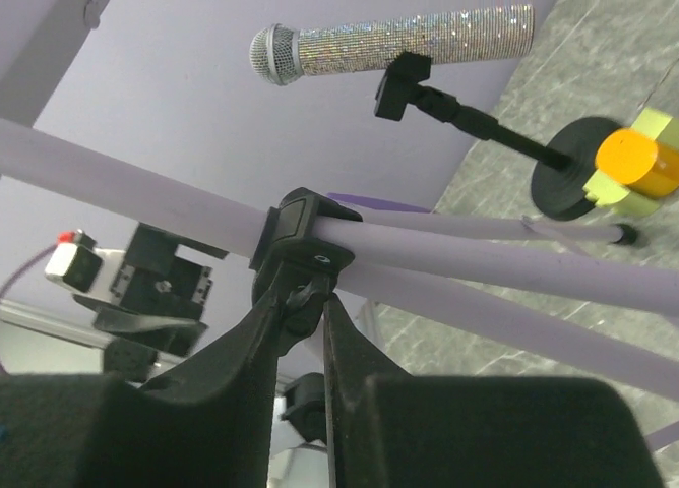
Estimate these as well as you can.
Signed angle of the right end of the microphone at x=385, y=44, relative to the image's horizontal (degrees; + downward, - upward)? -6
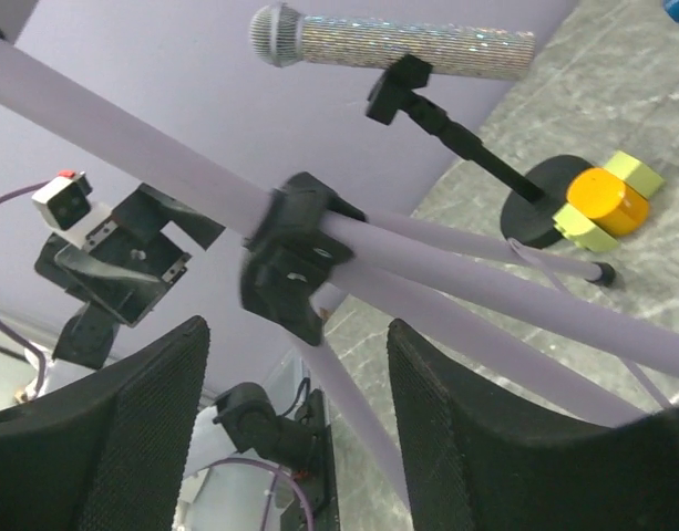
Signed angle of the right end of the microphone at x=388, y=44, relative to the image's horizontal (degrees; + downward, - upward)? 5
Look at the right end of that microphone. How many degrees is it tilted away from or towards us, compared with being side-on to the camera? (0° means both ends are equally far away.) towards us by 3°
